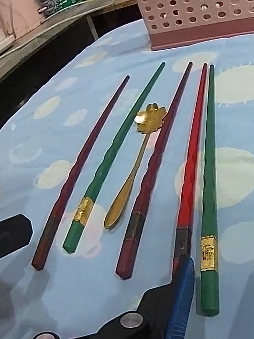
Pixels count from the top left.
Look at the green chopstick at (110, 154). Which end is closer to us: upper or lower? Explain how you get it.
Ends: lower (67, 252); upper (164, 62)
Axis, upper to lower (right, down, forward): x=-0.31, y=0.71, z=-0.63
Result: the lower end
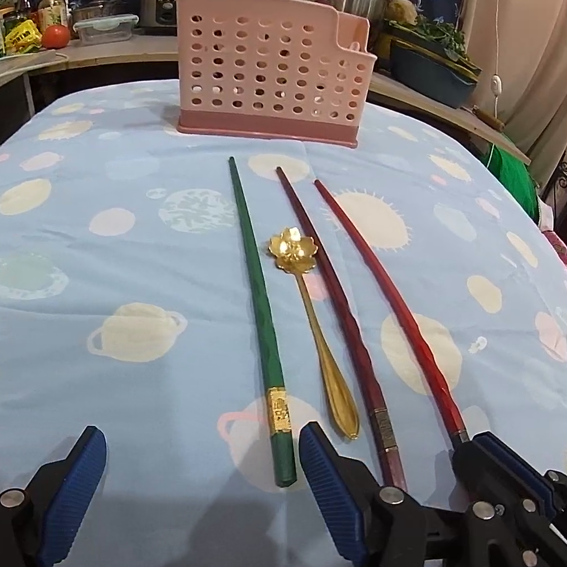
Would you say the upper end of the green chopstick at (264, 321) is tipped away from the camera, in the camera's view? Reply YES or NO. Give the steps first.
Ends: upper (230, 157); lower (287, 486)
Axis, lower to upper (right, down, forward): x=-0.18, y=-0.73, z=0.66
Result: YES
